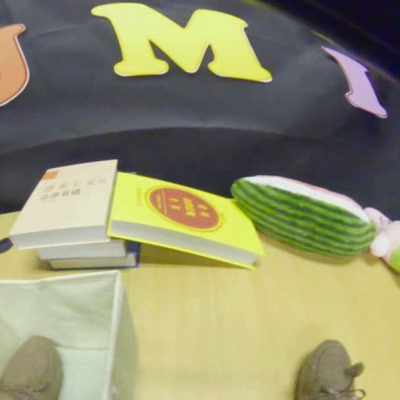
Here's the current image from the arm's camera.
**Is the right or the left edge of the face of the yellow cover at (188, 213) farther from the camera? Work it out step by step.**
Normal (right, down, forward): x=0.39, y=-0.81, z=-0.44
Result: right

